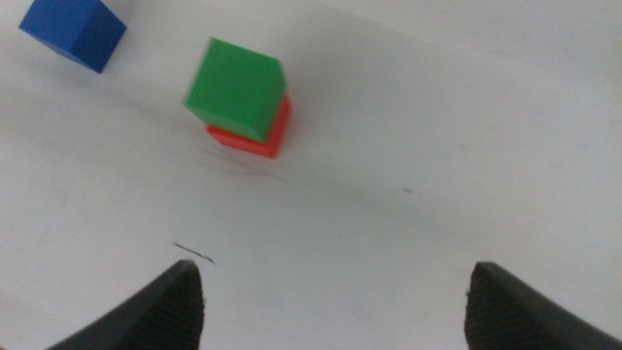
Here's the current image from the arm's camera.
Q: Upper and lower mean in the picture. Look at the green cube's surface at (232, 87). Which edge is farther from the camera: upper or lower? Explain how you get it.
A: Normal (right, down, forward): (-0.04, -0.21, -0.98)
Result: The upper edge
